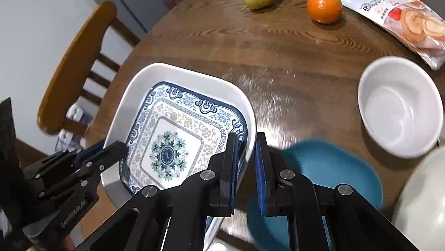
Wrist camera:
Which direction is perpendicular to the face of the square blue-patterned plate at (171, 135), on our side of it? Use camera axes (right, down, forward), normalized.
(-0.42, -0.20, -0.88)
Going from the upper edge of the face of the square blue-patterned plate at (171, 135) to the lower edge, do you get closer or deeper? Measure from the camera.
closer
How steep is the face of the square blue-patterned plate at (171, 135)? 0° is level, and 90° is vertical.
9 deg
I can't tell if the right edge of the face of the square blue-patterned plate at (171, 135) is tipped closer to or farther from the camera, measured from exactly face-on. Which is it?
closer to the camera
